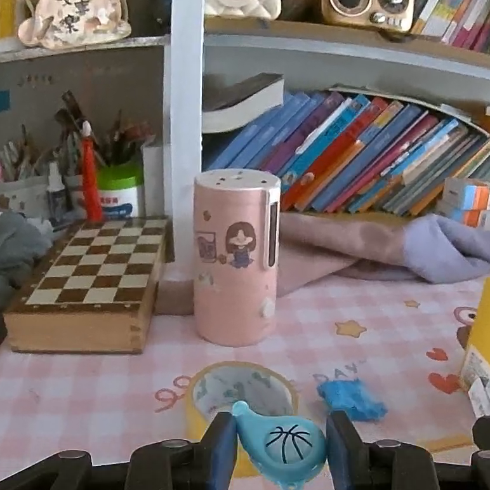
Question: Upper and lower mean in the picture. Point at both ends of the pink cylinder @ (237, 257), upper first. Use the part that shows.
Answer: (237, 169) and (237, 346)

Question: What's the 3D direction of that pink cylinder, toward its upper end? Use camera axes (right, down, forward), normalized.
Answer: (0.00, -0.93, -0.38)

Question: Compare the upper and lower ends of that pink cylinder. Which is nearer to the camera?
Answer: Upper.

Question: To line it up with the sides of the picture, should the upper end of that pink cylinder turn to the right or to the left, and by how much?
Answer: 0 degrees.

